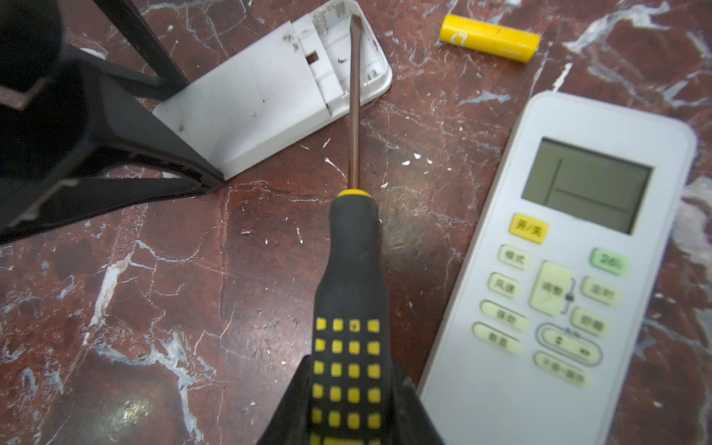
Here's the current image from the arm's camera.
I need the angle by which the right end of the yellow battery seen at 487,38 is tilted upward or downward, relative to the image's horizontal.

Downward by 13°.

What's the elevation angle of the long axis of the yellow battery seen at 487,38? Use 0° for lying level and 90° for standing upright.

0°.

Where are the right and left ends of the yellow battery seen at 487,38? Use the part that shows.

536,50 and 441,27

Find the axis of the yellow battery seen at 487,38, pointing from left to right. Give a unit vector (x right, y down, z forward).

(0.89, 0.40, -0.22)

